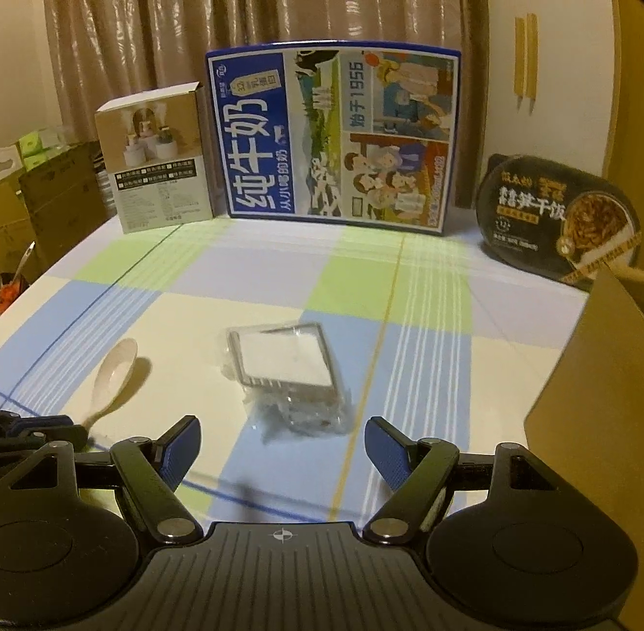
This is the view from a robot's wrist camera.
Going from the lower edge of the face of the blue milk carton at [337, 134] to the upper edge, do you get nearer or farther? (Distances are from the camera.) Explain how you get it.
Normal (right, down, forward): [-0.20, 0.63, -0.75]
Result: nearer
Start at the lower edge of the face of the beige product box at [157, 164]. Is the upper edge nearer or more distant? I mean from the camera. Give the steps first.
Normal (right, down, forward): [0.18, 0.62, -0.76]
Result: nearer
